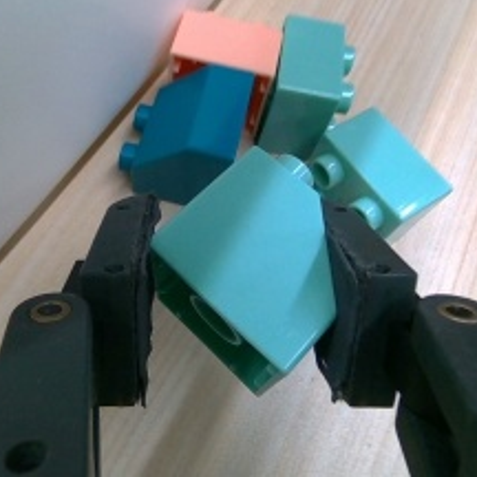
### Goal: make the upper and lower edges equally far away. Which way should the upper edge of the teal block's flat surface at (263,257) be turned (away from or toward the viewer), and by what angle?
turn it toward the viewer by 23°

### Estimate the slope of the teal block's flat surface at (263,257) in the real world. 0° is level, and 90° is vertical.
3°

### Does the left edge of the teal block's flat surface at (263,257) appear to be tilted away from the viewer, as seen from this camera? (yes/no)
no

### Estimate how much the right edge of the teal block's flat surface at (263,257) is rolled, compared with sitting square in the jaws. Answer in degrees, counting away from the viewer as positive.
1

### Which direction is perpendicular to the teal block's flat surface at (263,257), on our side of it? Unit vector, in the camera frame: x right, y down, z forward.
x=0.11, y=-0.42, z=-0.90

